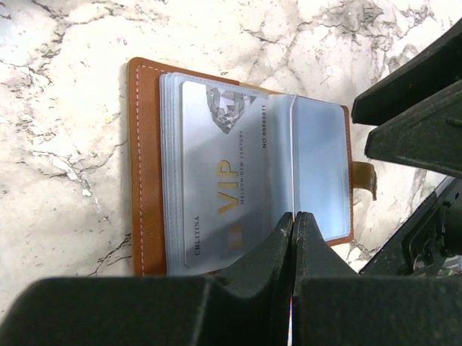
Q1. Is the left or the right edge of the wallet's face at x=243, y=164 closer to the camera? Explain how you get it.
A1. Normal (right, down, forward): [0.54, -0.04, -0.84]
Result: left

